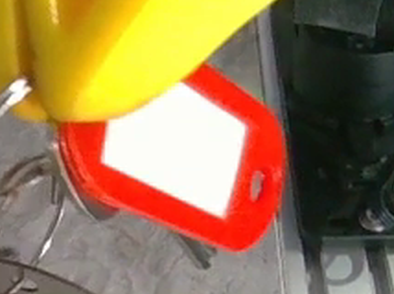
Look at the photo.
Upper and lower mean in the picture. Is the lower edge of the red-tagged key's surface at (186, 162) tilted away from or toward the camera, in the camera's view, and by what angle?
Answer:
away by 3°
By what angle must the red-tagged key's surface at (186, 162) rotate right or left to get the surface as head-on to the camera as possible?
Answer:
turn it left by 53°
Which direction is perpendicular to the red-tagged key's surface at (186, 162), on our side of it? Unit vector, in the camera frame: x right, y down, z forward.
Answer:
[0.80, 0.02, -0.60]
